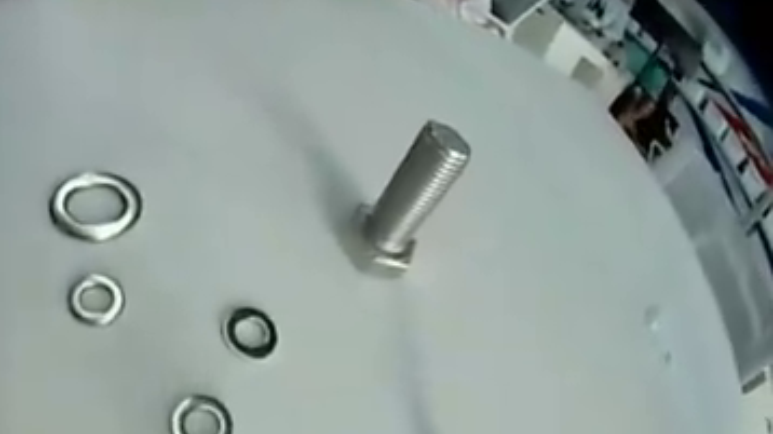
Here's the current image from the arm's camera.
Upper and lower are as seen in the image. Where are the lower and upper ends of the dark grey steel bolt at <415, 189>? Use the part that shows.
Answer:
<374, 248> and <453, 129>
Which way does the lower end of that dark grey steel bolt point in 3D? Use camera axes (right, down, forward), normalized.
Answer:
(-0.48, 0.66, 0.58)
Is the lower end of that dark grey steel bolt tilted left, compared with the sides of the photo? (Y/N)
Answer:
Y
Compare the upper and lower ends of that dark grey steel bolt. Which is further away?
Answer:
Lower
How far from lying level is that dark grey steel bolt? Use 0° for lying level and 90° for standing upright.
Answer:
88 degrees
